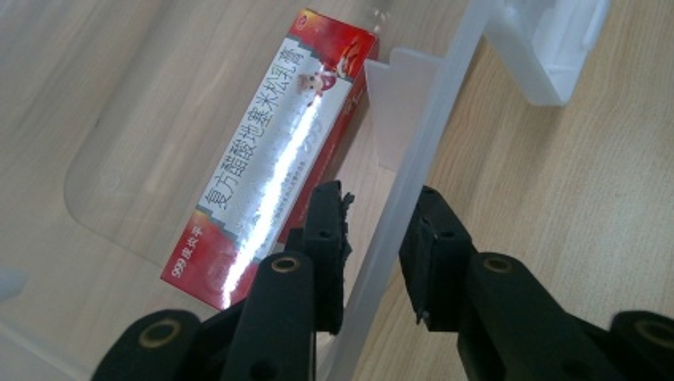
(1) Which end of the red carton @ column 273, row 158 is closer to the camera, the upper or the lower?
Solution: the lower end
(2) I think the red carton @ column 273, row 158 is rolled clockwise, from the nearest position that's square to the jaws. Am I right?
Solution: yes
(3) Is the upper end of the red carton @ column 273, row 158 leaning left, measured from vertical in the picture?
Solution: no
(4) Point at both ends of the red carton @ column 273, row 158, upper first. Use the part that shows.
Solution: column 347, row 18 and column 200, row 300
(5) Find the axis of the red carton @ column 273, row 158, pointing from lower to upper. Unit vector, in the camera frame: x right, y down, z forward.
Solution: (0.44, -0.89, 0.12)
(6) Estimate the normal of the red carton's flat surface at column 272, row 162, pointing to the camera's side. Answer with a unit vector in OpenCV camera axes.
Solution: (-0.10, -0.18, -0.98)
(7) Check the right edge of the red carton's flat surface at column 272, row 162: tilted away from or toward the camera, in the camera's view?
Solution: toward the camera
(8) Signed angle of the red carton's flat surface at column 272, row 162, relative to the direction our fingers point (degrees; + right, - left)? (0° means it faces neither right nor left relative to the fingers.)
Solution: -7
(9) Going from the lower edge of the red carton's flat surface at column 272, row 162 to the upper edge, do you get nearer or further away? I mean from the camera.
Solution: further away
